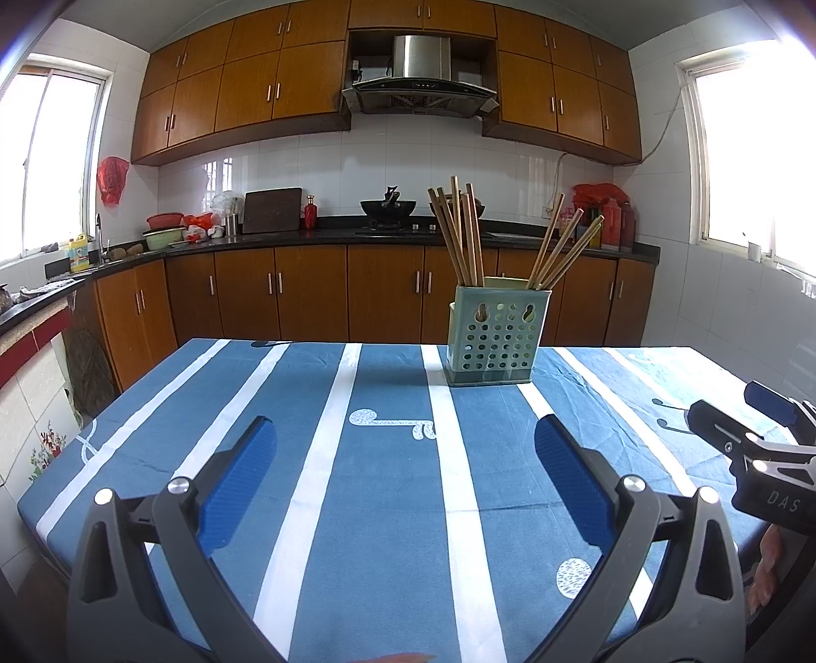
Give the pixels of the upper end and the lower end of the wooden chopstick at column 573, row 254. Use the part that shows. column 603, row 216 and column 541, row 292
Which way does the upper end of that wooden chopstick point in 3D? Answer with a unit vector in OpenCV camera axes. (0.44, -0.66, -0.61)
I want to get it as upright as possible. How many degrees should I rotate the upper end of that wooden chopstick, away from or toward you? turn it 6 degrees away from me
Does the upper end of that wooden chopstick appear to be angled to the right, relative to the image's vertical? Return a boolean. true
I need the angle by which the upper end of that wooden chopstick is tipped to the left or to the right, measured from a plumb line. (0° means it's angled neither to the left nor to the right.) 32 degrees right
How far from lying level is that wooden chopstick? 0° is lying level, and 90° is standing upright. 58 degrees
